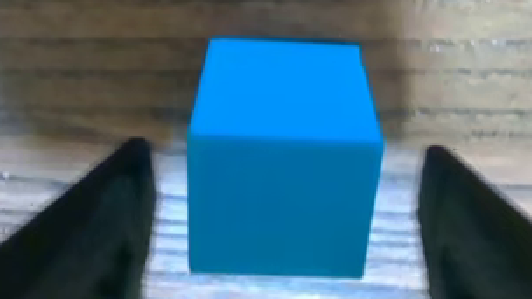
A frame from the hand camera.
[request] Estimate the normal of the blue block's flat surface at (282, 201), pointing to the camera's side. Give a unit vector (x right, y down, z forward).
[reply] x=0.01, y=0.57, z=-0.82
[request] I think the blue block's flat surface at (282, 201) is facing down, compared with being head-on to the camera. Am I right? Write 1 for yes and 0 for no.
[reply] 1
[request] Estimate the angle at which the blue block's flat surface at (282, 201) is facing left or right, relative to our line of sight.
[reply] right by 3 degrees
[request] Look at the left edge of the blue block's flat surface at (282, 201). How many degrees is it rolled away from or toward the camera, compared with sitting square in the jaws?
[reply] toward the camera by 3 degrees
